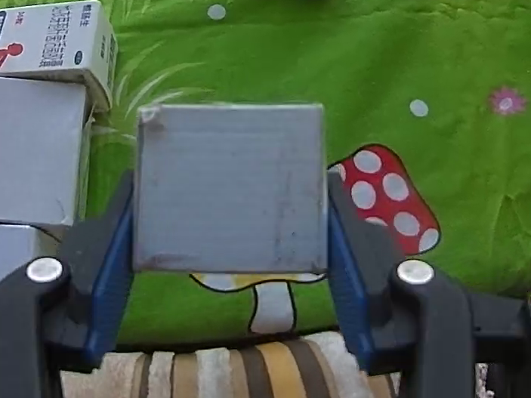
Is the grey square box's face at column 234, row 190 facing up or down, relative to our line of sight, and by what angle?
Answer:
Up by 7 deg
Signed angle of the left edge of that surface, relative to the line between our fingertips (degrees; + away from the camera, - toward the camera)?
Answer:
0
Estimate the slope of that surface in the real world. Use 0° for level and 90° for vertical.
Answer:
11 deg
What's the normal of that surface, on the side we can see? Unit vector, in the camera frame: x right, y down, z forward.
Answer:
(0.08, -0.11, -0.99)
